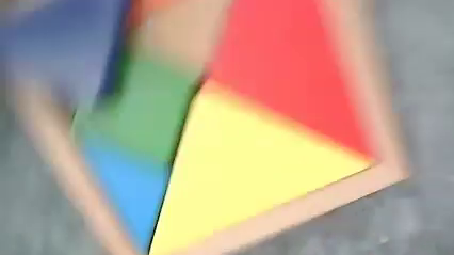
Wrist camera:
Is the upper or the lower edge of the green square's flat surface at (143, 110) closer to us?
Upper.
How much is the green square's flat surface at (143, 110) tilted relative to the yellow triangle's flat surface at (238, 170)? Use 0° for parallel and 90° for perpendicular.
4°.
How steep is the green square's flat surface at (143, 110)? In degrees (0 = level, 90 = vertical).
9°.
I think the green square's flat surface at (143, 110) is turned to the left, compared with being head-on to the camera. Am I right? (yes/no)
Yes.
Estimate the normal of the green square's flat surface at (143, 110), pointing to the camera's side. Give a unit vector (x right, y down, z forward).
(-0.24, 0.20, -0.95)
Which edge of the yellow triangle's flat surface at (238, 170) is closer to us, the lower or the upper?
Upper.
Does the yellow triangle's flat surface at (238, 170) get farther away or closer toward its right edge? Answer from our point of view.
Closer.
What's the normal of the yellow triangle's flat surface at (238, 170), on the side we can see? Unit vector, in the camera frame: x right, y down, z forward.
(-0.17, 0.20, -0.96)
